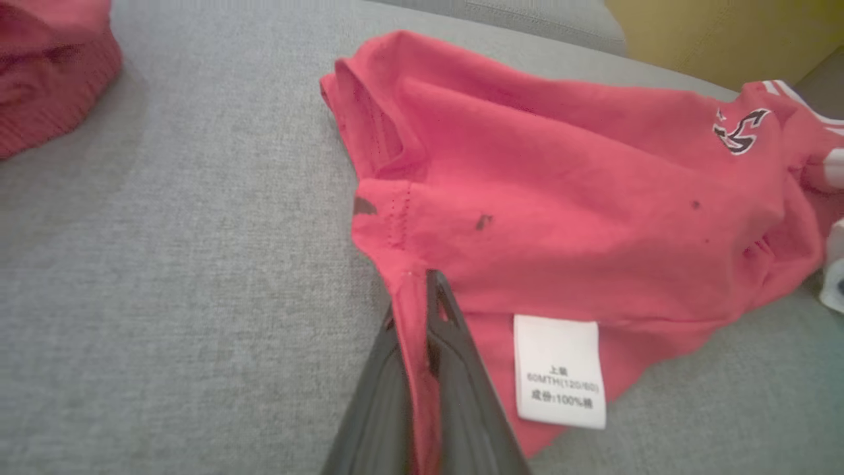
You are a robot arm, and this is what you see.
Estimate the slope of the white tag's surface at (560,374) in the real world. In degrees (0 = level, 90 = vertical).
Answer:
11 degrees
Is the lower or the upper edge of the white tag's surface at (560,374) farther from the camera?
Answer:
upper
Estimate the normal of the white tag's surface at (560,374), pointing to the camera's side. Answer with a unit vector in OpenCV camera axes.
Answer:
[0.04, -0.57, -0.82]
